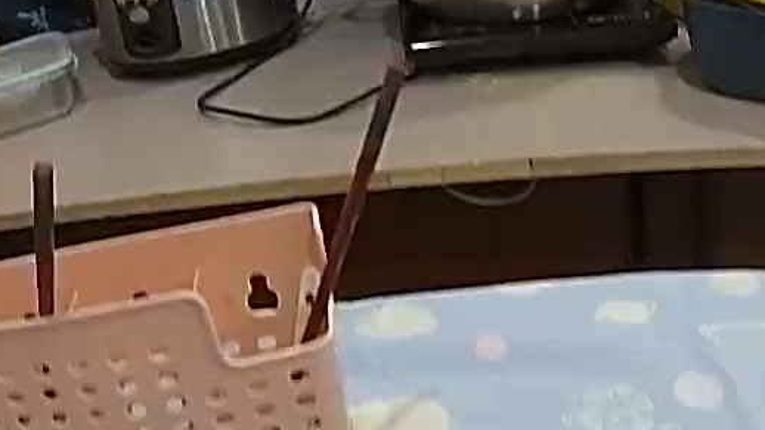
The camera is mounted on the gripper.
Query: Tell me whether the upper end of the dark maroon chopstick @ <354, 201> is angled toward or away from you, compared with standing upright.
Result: Away.
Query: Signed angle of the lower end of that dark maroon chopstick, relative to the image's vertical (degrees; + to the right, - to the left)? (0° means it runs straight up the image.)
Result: -18
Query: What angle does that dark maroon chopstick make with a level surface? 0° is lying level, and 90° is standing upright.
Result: 57°.
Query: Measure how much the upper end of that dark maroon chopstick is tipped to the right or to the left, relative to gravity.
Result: 29° right.
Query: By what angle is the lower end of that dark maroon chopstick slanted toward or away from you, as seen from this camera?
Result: 6° away.
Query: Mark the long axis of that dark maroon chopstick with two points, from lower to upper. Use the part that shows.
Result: <308, 344> and <399, 57>
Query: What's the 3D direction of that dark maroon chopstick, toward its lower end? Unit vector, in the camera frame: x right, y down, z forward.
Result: [-0.31, 0.95, 0.11]
